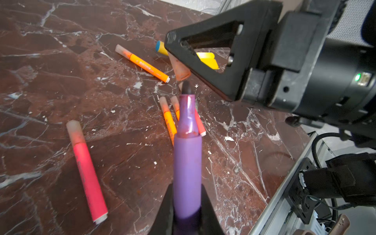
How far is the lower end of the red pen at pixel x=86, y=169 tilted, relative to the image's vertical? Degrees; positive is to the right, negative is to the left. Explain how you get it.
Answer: Ends: lower x=101, y=222; upper x=72, y=120
Result: 16
